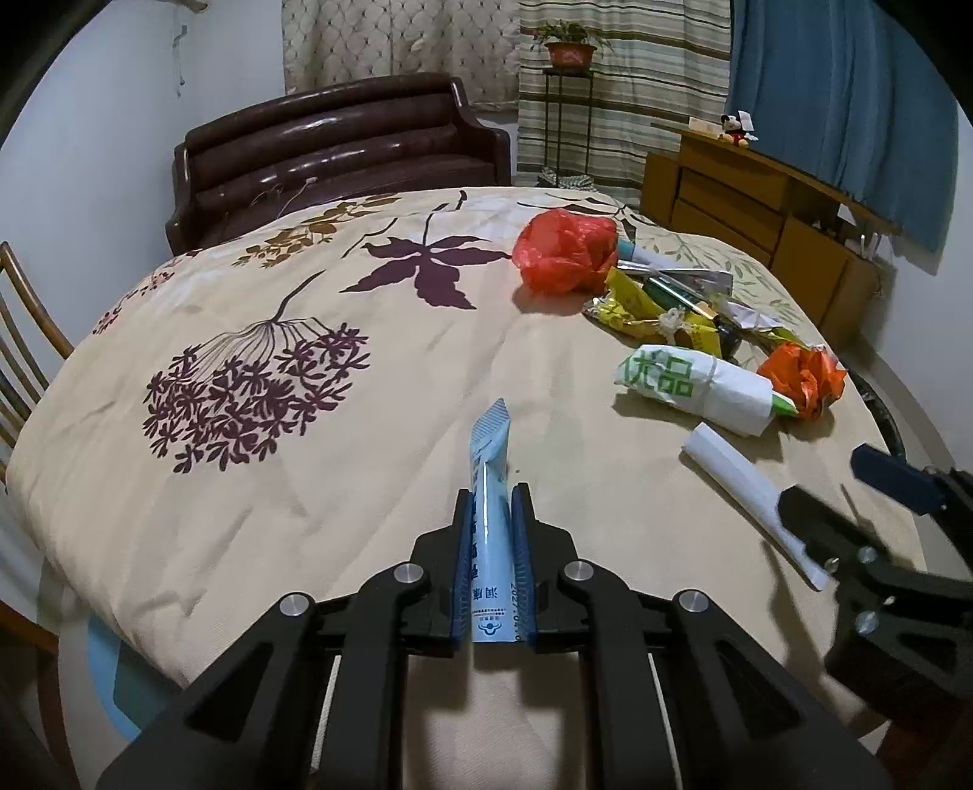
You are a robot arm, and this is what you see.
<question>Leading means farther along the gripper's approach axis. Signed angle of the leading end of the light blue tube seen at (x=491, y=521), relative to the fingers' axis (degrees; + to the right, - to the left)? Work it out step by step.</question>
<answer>Ends: upper (x=487, y=399); lower (x=494, y=642)
Axis, lower to upper (right, down, forward): (-0.01, -0.52, 0.85)
Fingers: (0.00, -0.23, 0.97)
Result: -1</answer>
